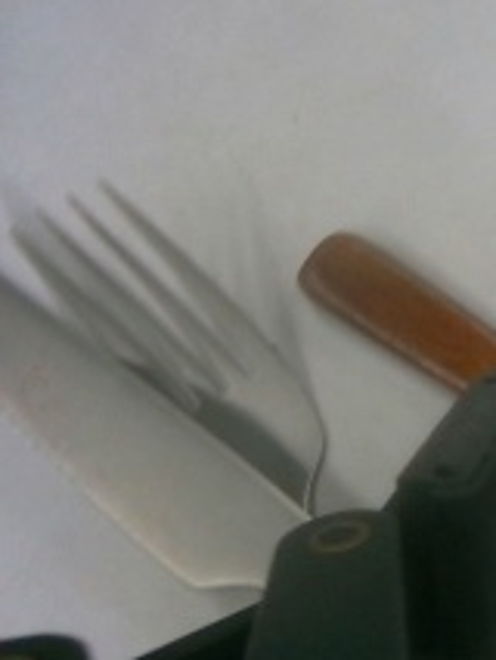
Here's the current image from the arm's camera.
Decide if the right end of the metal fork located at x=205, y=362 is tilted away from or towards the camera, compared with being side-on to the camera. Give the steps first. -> Ends: right x=341, y=484; left x=37, y=213
Axis, left to right (right, down, forward): [0.57, 0.58, -0.58]
Result: Towards the camera.
